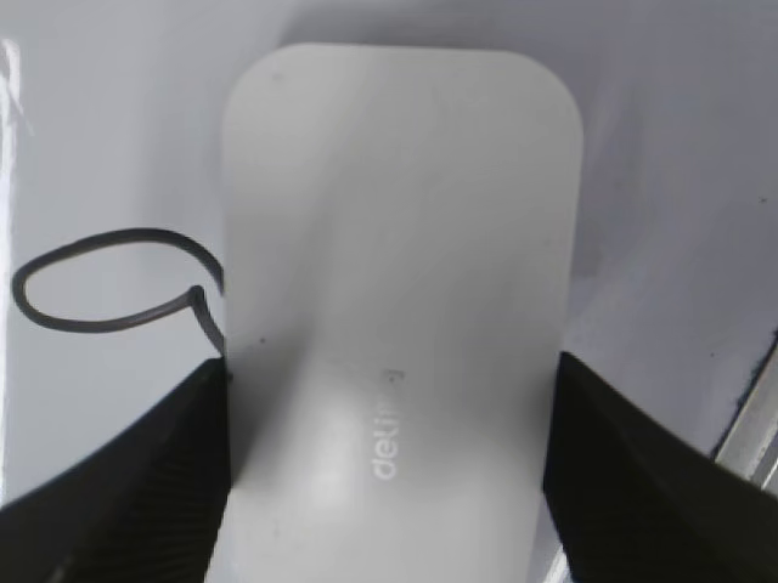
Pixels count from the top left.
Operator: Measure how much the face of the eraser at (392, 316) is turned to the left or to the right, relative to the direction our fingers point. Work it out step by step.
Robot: Normal (right, down, forward): x=-0.03, y=0.25, z=-0.97
Fingers: x=-0.02, y=-0.45, z=0.89
Result: 3° left.
